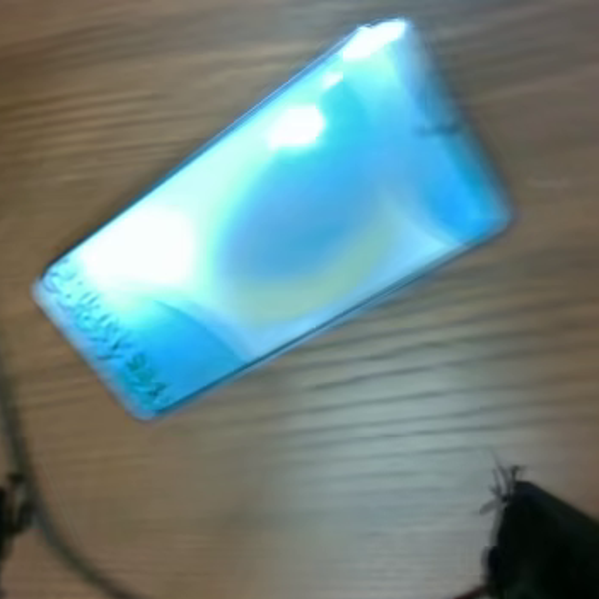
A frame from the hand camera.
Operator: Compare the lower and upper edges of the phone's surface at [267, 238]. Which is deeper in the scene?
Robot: Lower.
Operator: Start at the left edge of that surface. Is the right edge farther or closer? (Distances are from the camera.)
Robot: Closer.
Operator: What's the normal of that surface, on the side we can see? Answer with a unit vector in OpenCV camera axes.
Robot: (-0.11, 0.34, -0.93)
